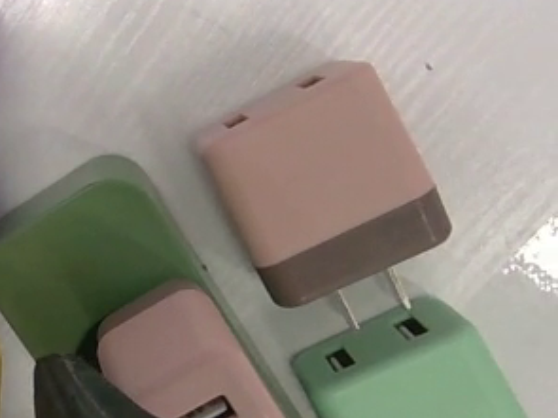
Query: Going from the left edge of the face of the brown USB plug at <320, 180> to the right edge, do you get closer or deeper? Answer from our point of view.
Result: deeper
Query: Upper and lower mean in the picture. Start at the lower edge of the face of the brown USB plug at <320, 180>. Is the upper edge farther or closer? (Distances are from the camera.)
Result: closer
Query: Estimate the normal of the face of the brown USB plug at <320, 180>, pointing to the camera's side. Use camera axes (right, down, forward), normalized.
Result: x=0.21, y=0.20, z=-0.96
